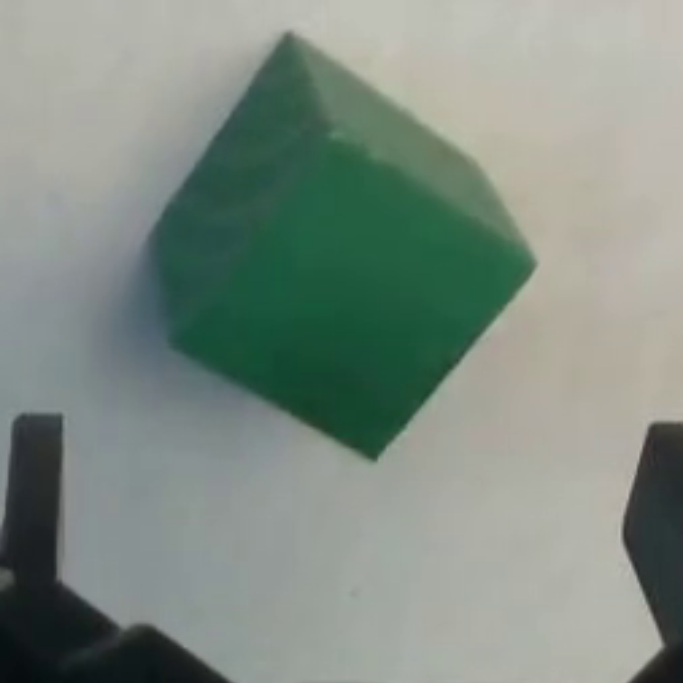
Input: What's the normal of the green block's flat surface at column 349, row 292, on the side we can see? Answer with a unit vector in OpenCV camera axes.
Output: (0.14, 0.48, -0.86)
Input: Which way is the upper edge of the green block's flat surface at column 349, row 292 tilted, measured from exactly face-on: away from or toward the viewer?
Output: toward the viewer
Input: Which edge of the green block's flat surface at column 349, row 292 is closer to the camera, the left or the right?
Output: the left edge
